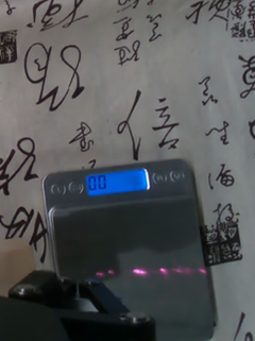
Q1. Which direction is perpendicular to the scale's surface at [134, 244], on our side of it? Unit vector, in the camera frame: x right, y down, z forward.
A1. x=0.30, y=-0.04, z=-0.95

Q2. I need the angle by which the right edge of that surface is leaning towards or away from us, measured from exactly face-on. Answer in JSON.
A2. {"direction": "away", "degrees": 18}

